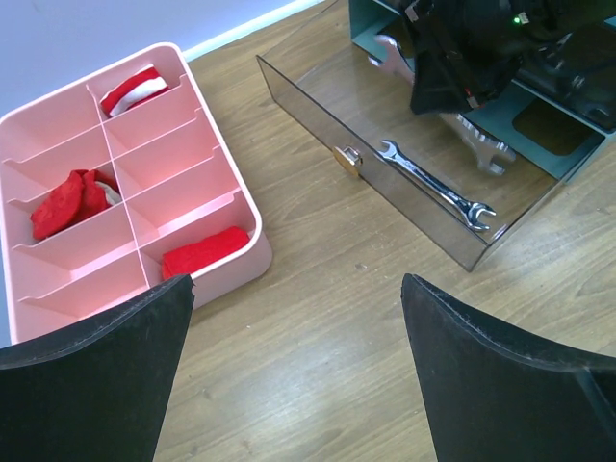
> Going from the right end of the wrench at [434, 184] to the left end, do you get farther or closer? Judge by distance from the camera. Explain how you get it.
Ends: left [379, 145]; right [491, 226]
Axis, right to left (right, down, forward): (-0.66, -0.62, 0.43)
Result: Farther
